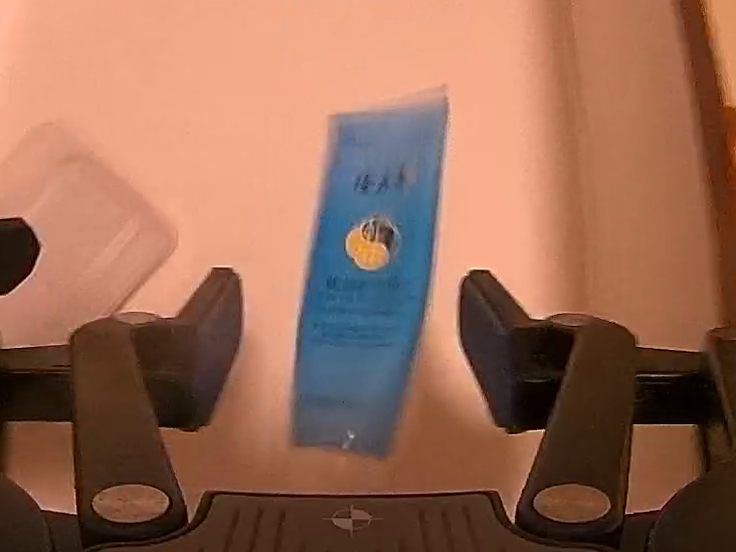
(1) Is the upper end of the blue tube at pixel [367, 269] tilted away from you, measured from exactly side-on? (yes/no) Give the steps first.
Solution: Ends: upper [391, 86]; lower [342, 452]
Axis, lower to upper (right, down, forward): (0.12, -0.90, 0.42)
Result: Yes.
